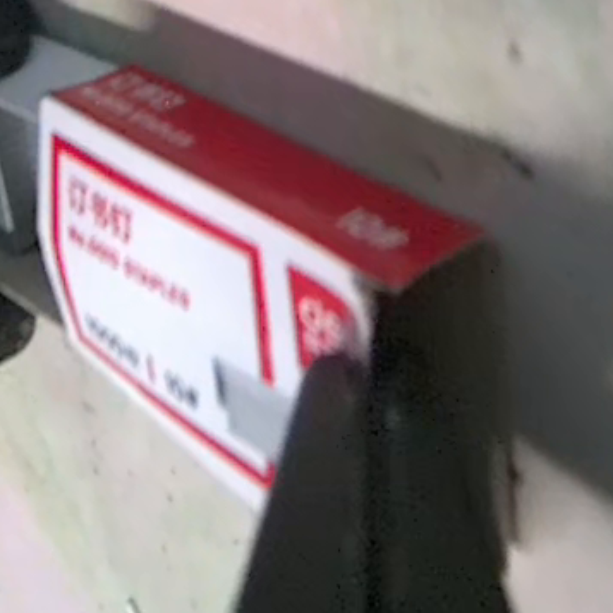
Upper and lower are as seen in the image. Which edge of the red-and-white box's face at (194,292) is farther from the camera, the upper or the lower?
lower
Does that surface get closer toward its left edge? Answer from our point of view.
no
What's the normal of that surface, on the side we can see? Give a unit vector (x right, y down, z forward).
x=-0.73, y=0.31, z=-0.61
